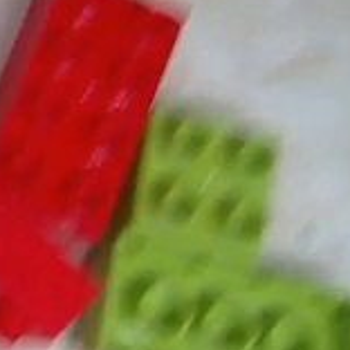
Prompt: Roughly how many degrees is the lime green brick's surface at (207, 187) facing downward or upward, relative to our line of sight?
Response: 7 degrees up

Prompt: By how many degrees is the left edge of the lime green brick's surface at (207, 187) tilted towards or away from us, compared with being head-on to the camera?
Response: 32 degrees towards

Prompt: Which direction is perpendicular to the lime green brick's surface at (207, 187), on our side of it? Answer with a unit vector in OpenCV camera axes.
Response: x=0.50, y=-0.11, z=-0.86

